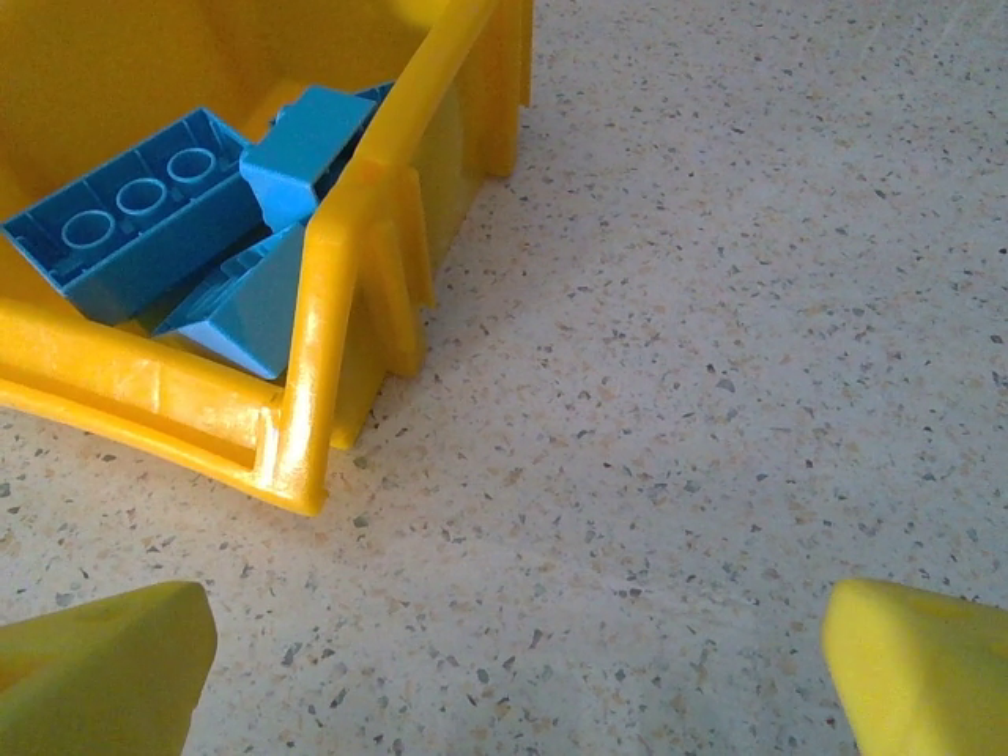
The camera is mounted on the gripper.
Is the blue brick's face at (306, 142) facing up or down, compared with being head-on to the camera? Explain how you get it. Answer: Normal (right, down, forward): x=0.00, y=-0.48, z=-0.88
Result: Up
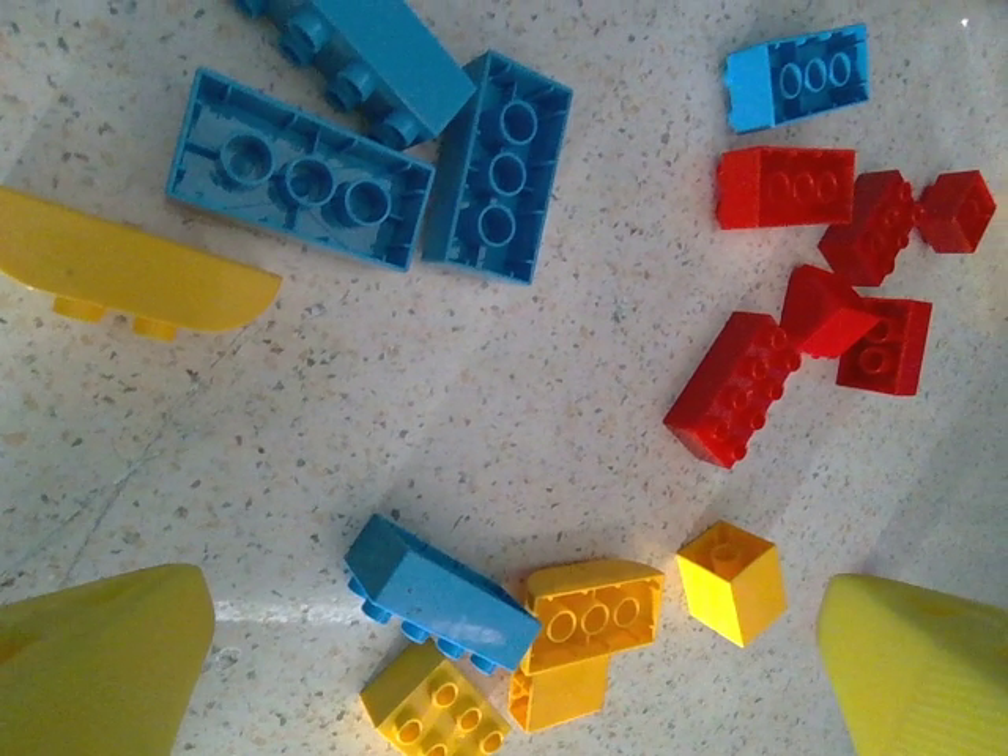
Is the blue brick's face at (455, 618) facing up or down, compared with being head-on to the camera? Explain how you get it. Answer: Normal (right, down, forward): x=0.49, y=0.15, z=-0.86
Result: Down
